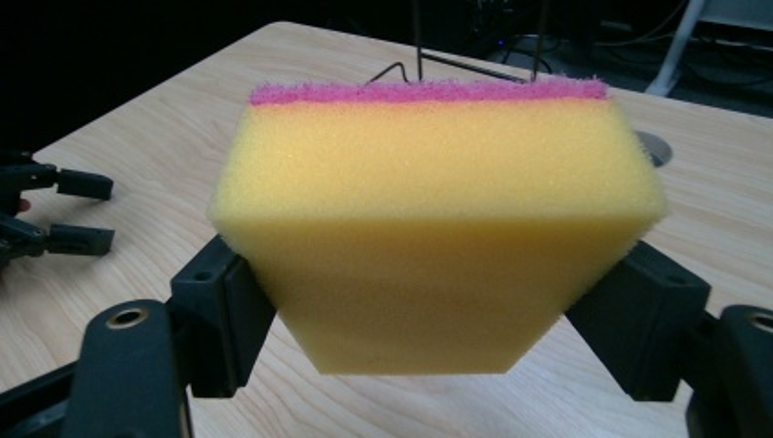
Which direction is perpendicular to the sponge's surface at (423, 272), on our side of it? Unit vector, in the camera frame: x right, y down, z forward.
(-0.03, 0.83, -0.56)
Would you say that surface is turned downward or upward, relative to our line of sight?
Down
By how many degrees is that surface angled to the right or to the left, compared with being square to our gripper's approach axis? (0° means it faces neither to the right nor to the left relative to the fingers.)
2 deg left
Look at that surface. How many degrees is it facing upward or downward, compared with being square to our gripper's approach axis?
38 deg down
